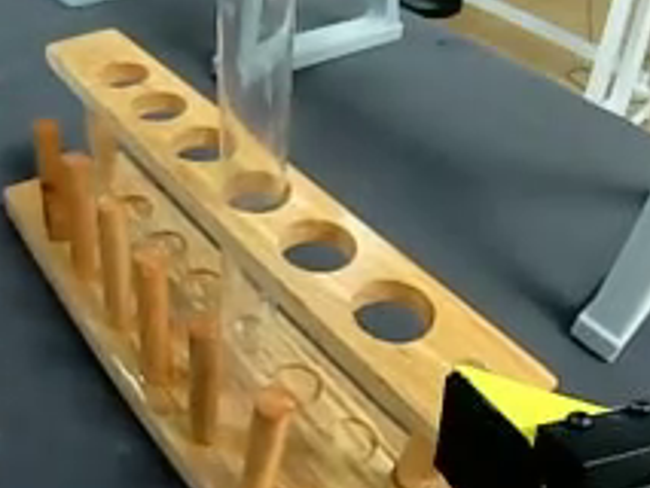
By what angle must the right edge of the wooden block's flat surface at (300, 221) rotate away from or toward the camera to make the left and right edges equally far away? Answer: Turn it 6° toward the camera
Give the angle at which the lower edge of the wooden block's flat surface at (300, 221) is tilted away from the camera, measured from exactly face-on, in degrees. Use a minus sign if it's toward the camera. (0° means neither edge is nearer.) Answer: -48
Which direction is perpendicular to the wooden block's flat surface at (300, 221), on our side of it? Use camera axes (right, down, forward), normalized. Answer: [0.09, -0.72, -0.69]
